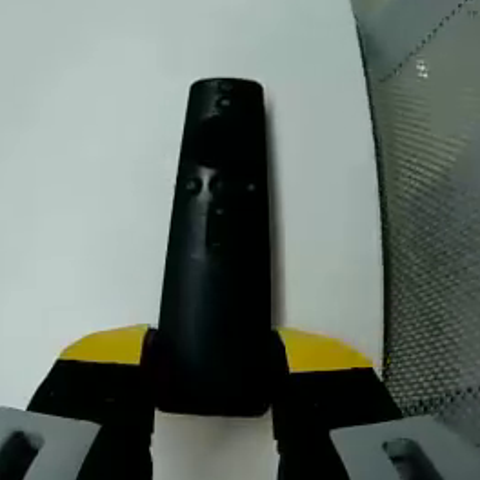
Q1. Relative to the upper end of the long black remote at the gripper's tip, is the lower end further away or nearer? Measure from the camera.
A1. Nearer.

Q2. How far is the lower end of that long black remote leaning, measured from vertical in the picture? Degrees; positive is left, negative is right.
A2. 1

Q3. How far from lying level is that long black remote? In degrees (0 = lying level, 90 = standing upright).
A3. 2 deg.

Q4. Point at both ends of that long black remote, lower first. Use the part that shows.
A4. (x=215, y=415) and (x=222, y=79)

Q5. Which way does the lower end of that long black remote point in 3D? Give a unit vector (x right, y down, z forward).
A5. x=0.01, y=0.89, z=-0.45

